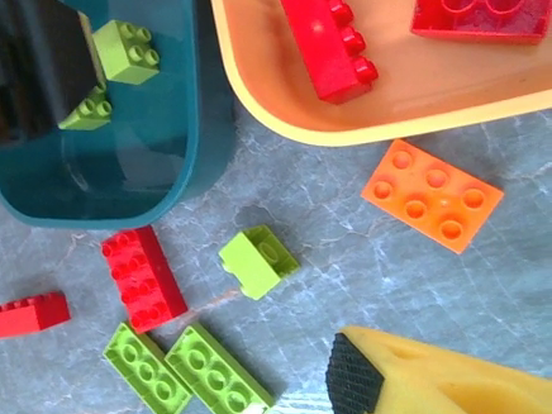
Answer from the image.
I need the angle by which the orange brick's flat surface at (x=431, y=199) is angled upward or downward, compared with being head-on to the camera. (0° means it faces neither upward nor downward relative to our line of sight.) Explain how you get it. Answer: Normal (right, down, forward): [-0.38, 0.10, -0.92]
Result: Down by 5 degrees.
